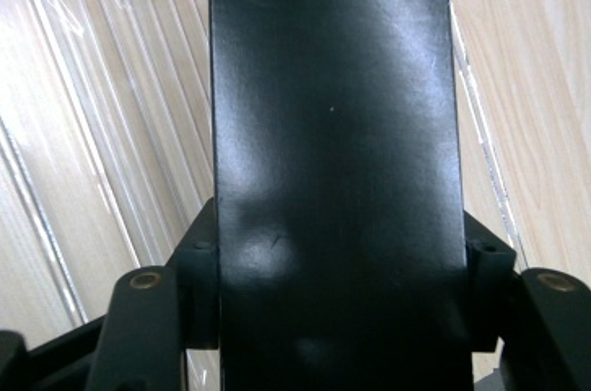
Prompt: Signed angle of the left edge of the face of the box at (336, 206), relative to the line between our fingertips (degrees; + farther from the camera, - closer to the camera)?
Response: 0

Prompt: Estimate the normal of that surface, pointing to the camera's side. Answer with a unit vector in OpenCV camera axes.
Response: x=0.01, y=-0.02, z=-1.00

